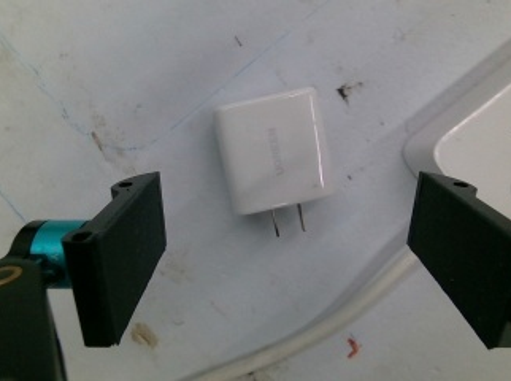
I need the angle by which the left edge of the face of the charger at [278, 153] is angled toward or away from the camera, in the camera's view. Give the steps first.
Normal (right, down, forward): [0.02, 0.06, -1.00]
Result: toward the camera by 5 degrees

